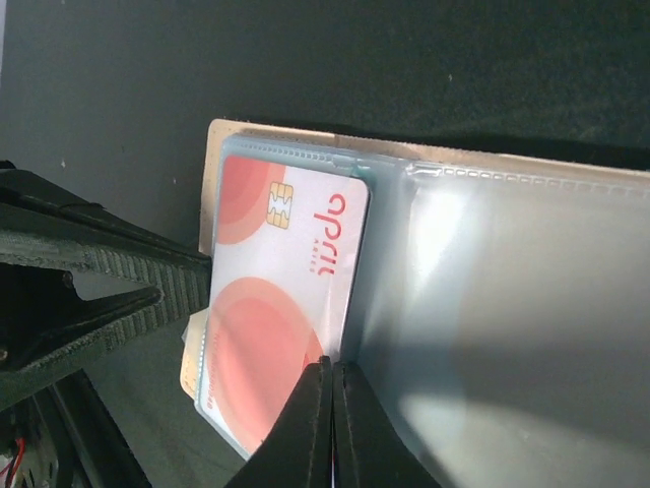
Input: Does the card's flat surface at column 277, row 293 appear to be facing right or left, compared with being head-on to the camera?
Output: left
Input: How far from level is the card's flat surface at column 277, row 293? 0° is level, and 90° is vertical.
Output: 3 degrees
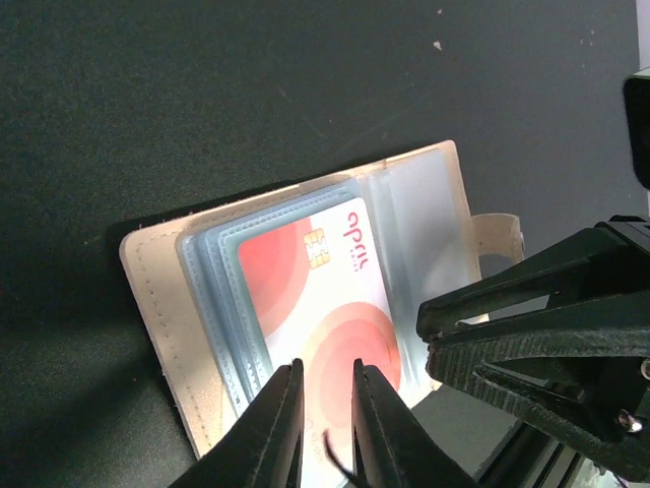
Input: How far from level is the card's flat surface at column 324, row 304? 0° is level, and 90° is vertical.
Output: 2 degrees
